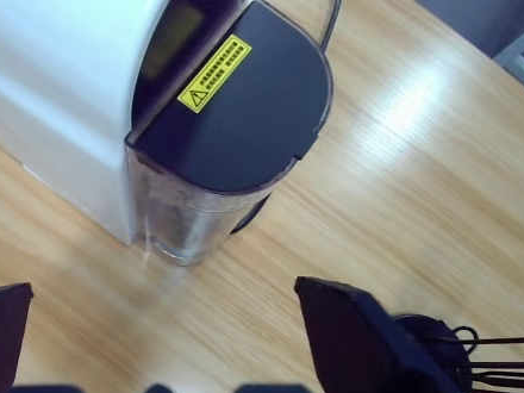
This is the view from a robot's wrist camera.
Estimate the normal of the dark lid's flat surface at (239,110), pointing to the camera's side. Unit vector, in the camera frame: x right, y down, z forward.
x=0.30, y=-0.39, z=-0.87

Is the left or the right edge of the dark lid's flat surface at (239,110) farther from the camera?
The right edge.

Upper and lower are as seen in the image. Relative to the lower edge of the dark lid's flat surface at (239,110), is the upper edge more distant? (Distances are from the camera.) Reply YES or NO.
YES

